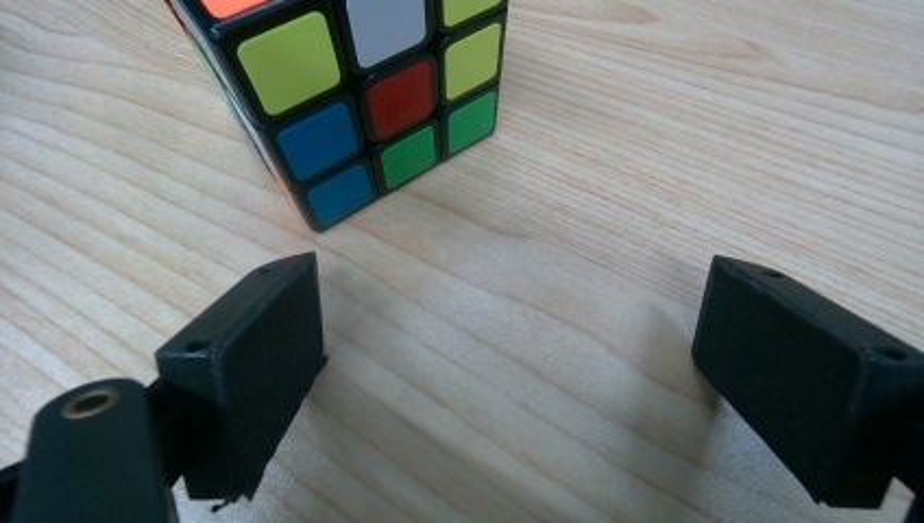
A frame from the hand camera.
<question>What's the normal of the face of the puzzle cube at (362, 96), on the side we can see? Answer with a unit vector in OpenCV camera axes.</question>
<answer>x=0.60, y=0.70, z=-0.39</answer>
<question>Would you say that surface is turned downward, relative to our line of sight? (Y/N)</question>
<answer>Y</answer>
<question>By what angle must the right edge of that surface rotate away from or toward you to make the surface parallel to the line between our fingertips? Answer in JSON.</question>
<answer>{"turn": "toward", "degrees": 37}</answer>
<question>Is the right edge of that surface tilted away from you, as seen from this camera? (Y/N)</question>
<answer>Y</answer>
